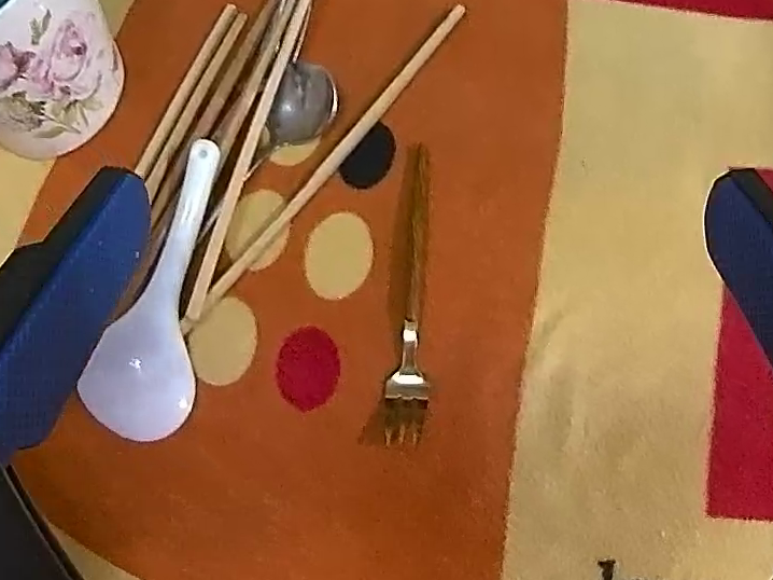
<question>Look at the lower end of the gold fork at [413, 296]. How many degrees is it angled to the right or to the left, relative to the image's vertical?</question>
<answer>4 deg left</answer>
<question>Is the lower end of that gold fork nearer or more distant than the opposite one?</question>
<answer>nearer</answer>
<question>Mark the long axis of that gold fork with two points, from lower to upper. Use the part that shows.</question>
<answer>[403, 446] and [422, 144]</answer>
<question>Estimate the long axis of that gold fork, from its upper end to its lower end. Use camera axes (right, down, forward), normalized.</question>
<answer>(-0.08, 0.97, -0.25)</answer>
